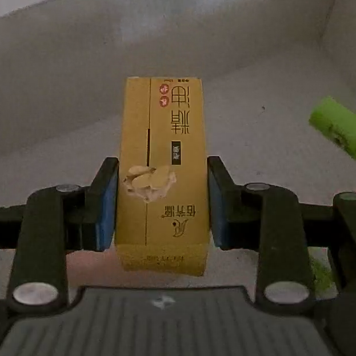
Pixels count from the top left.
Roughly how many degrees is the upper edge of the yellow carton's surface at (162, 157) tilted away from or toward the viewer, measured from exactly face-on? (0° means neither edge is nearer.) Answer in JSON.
{"direction": "away", "degrees": 27}
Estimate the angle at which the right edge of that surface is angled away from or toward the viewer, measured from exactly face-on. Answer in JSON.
{"direction": "away", "degrees": 2}
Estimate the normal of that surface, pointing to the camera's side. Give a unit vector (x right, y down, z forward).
x=0.06, y=-0.41, z=-0.91
